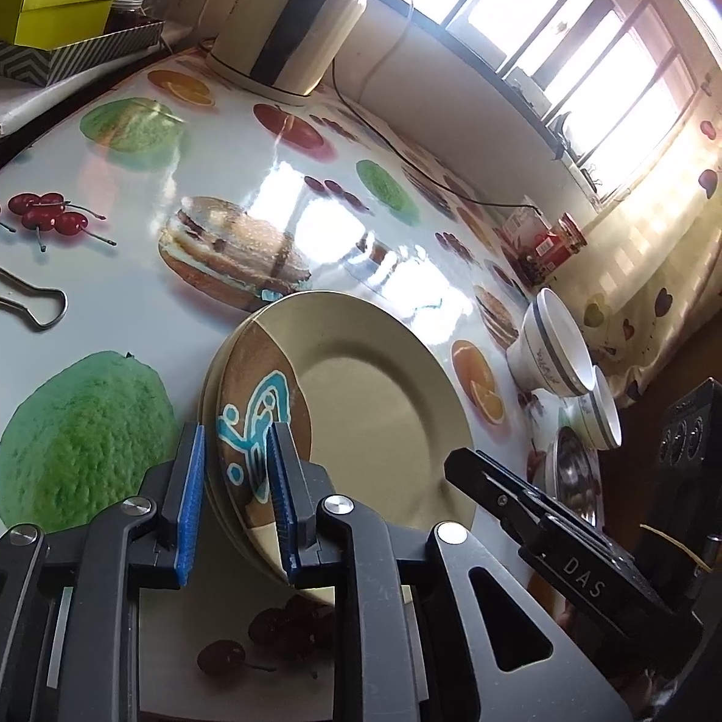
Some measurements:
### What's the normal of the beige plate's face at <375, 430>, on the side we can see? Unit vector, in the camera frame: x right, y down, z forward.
[0.57, -0.37, -0.74]

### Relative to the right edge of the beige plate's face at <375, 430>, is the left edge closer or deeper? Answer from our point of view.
Closer.

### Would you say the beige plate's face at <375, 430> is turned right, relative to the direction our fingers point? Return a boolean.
True

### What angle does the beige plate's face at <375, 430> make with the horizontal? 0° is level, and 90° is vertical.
7°.

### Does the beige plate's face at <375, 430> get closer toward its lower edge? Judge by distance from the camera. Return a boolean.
True

